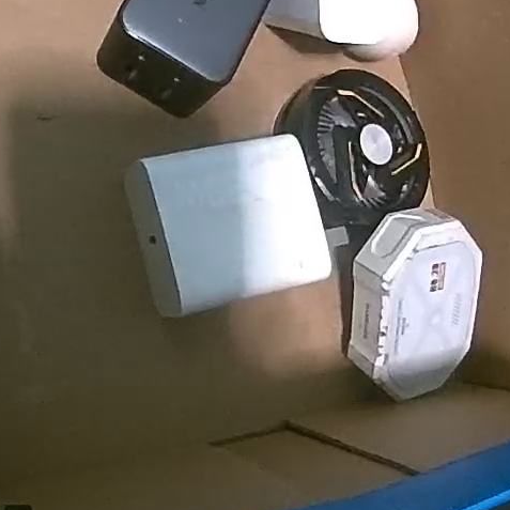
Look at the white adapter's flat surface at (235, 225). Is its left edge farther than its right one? no
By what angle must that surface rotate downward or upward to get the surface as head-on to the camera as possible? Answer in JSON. {"turn": "down", "degrees": 8}
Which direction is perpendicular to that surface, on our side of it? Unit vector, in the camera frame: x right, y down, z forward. (0.42, -0.09, -0.90)
